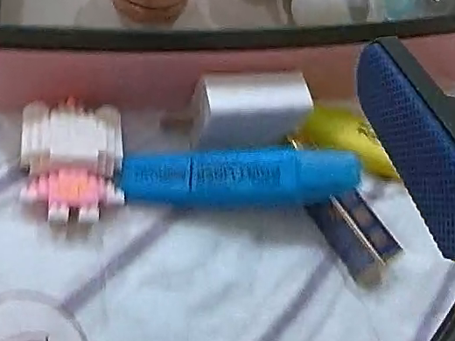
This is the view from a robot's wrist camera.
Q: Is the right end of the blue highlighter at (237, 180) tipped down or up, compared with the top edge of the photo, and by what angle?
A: Up by 1 degree.
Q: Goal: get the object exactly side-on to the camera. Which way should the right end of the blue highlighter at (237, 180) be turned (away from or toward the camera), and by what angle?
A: 0 degrees.
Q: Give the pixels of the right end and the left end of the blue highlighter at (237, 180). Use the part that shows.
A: (360, 172) and (115, 177)
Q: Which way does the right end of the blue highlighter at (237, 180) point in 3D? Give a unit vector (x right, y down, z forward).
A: x=1.00, y=0.01, z=-0.02
